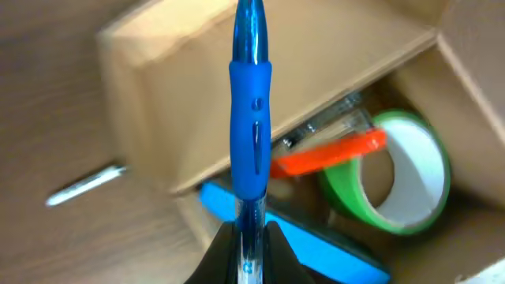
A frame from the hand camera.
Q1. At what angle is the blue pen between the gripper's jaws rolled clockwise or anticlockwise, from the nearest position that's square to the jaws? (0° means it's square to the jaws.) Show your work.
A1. Ends: upper <251, 0>; lower <250, 283>
Axis, lower to upper (right, down, forward): x=0.00, y=-0.98, z=-0.19
Fingers: x=0.01, y=-0.44, z=0.90
Result: 0 degrees

